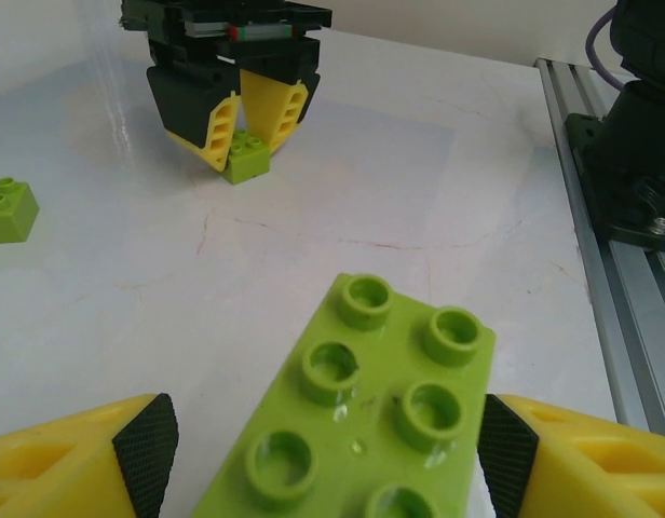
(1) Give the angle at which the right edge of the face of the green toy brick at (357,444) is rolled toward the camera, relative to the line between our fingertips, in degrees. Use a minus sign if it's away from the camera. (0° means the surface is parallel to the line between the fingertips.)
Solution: -4
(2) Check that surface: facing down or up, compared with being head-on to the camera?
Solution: up
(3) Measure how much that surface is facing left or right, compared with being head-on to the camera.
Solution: 7° right
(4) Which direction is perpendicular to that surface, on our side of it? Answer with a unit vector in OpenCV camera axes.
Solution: x=0.07, y=-0.73, z=-0.67
